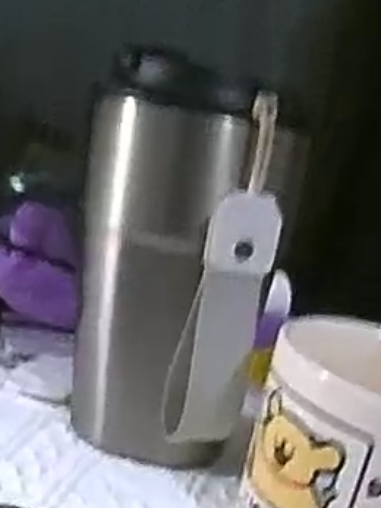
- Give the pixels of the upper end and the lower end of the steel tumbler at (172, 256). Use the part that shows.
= (188, 50) and (151, 465)
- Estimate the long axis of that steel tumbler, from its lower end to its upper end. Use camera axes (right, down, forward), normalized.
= [0.11, -0.98, -0.17]
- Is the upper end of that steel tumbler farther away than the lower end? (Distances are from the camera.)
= nope
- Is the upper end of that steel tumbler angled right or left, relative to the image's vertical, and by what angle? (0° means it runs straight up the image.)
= right by 5 deg
